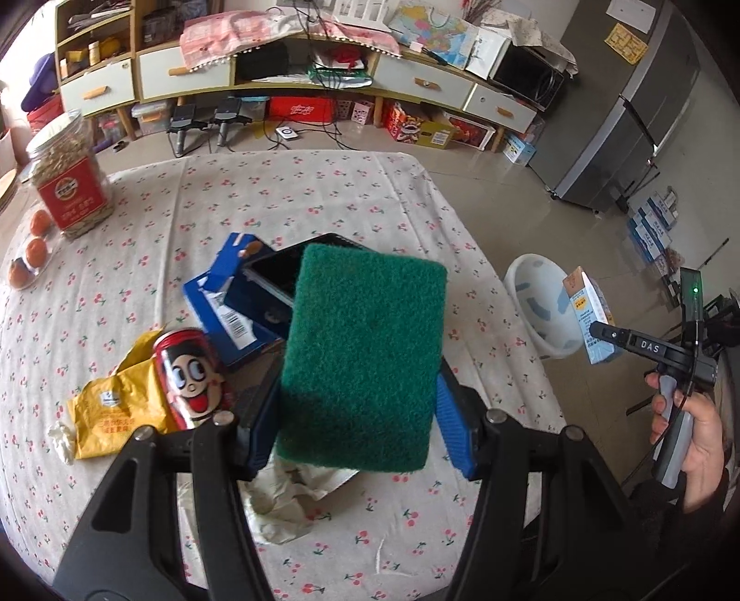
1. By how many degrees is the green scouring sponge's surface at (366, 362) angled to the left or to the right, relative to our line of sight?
7 deg to the right.
